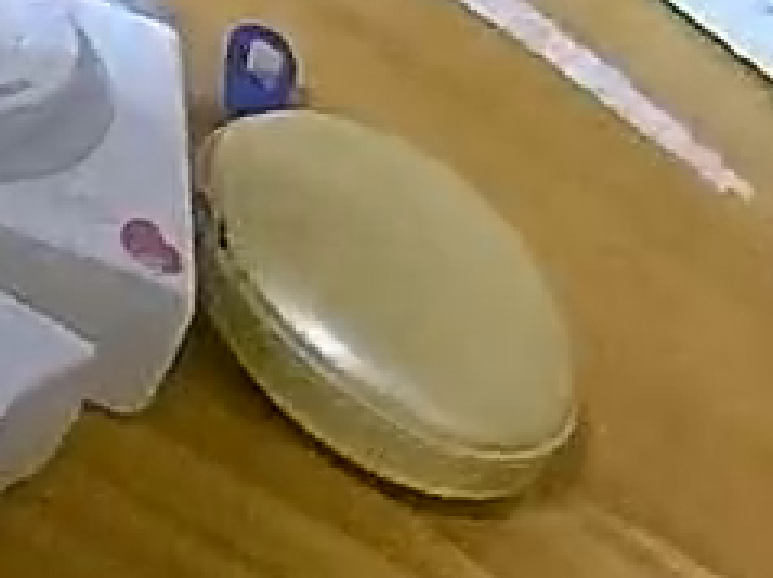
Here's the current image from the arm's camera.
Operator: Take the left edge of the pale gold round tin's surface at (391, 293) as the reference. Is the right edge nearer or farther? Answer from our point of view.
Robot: farther
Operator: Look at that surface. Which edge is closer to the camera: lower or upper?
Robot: lower
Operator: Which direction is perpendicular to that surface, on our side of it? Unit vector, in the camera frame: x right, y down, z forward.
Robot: [0.43, -0.68, -0.59]
